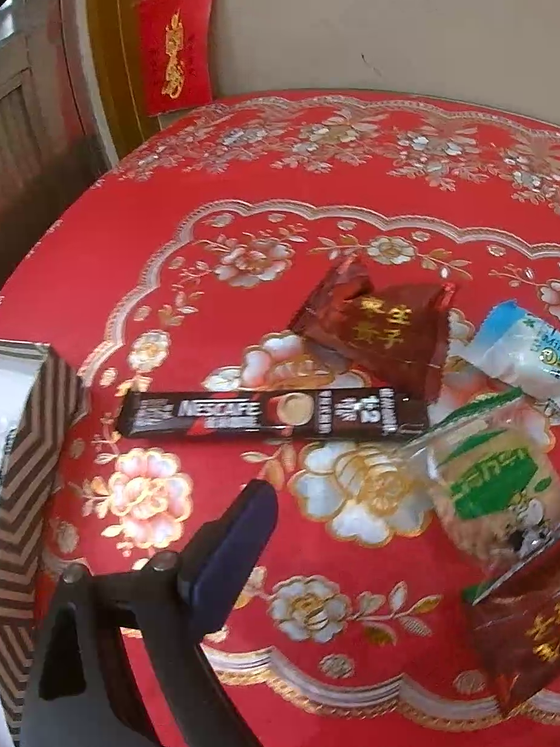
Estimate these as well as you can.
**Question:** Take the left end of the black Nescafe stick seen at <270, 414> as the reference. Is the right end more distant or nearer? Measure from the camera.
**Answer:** Nearer

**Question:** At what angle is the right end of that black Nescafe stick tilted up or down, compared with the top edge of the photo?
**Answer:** 0 deg

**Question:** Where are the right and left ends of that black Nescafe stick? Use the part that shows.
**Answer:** <428, 413> and <115, 411>

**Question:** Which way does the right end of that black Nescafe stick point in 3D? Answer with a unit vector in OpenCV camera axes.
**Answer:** (0.98, -0.01, -0.21)

